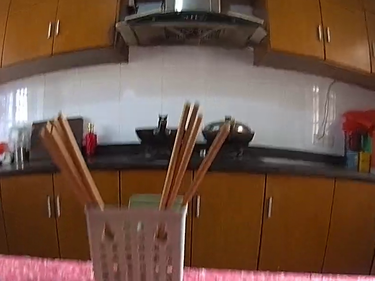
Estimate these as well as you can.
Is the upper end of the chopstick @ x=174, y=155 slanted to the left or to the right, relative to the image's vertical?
to the right
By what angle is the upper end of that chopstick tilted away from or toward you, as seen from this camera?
13 deg toward me
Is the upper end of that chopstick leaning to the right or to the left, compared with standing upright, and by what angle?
12 deg to the right
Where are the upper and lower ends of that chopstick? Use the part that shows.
x=188, y=102 and x=161, y=209
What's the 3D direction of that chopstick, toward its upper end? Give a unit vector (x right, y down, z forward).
(0.25, -0.96, -0.16)
